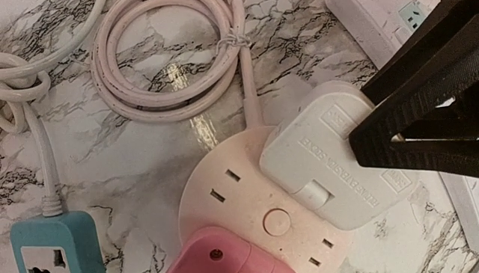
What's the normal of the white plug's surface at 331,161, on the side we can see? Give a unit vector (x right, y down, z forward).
[-0.29, 0.48, -0.83]
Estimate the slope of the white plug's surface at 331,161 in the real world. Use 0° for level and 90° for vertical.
44°
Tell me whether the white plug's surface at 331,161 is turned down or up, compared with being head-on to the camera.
Down
